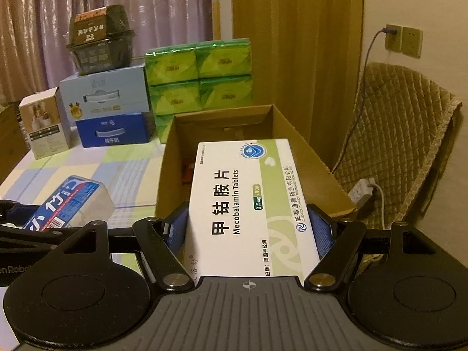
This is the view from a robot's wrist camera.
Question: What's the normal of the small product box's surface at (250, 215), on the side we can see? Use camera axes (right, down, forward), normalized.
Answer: x=-0.06, y=-0.70, z=-0.71

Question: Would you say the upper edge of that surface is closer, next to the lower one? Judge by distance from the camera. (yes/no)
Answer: No

